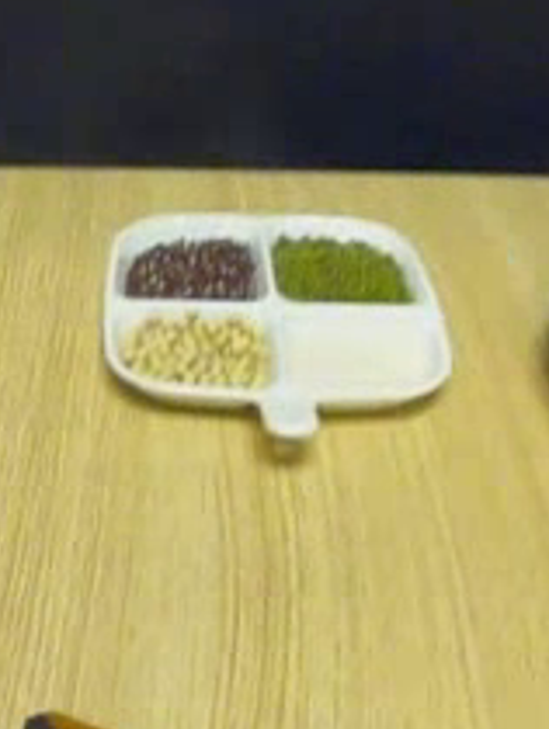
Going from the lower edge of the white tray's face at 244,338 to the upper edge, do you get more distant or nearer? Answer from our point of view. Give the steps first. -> Normal (right, down, forward): x=0.07, y=-0.78, z=-0.62
Result: More distant.
